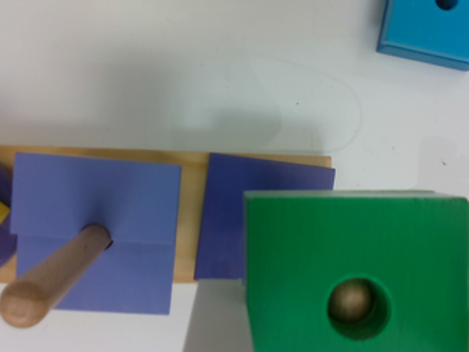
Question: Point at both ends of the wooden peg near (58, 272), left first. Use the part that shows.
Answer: (7, 322) and (105, 228)

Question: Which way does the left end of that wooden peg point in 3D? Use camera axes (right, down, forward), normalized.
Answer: x=0.07, y=0.09, z=-0.99

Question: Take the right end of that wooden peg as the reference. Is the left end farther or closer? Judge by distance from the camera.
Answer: Closer

